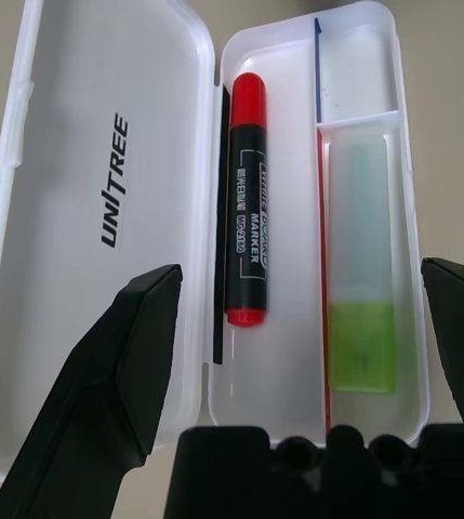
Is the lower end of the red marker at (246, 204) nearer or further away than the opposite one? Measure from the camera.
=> Nearer
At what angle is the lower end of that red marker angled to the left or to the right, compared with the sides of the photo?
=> 1 degree right
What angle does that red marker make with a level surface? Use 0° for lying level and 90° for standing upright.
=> 1 degree
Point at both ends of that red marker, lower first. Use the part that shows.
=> (248, 327) and (245, 73)
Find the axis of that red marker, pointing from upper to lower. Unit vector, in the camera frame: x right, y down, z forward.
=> [0.00, 0.96, -0.28]
